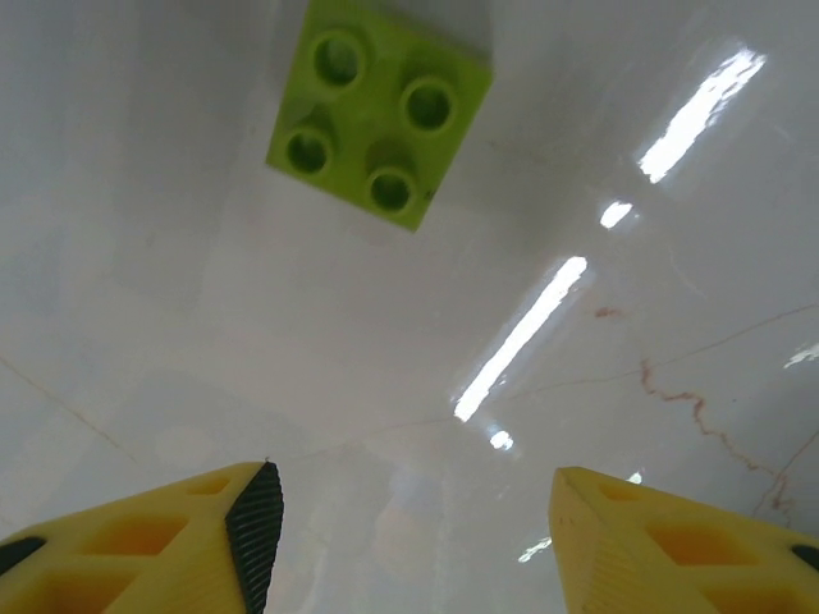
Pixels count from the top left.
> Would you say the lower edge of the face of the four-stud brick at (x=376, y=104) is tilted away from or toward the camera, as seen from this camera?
away from the camera
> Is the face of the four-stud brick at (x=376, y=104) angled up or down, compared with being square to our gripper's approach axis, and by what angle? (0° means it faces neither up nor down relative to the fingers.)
down by 6°
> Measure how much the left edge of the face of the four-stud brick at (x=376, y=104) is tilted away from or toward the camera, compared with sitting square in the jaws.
away from the camera by 5°
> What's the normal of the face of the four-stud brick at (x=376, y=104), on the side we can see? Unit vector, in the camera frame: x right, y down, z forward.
(-0.09, 0.53, -0.84)
